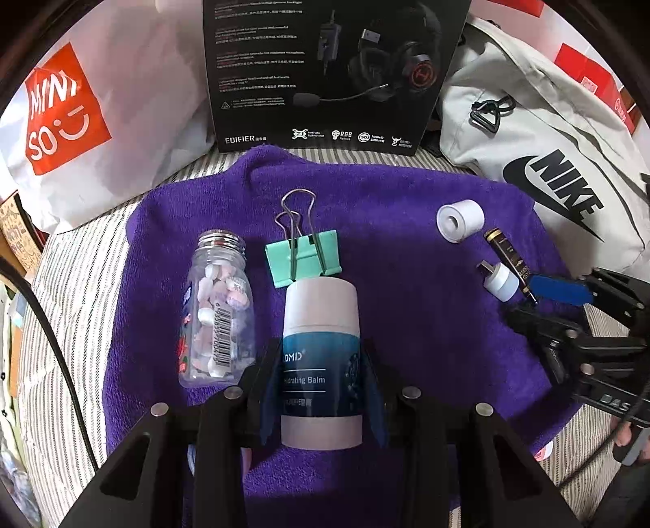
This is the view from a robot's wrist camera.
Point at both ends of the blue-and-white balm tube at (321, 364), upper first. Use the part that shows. (321, 276) and (321, 450)
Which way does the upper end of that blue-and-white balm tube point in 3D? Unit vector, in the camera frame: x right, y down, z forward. x=0.00, y=-0.87, z=0.50
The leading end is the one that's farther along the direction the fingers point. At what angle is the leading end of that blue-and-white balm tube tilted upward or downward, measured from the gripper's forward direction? up by 49°
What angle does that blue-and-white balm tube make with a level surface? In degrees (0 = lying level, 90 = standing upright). 1°
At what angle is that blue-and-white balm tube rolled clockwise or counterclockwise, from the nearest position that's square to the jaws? 0°
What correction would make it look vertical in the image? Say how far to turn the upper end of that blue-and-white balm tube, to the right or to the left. 0°
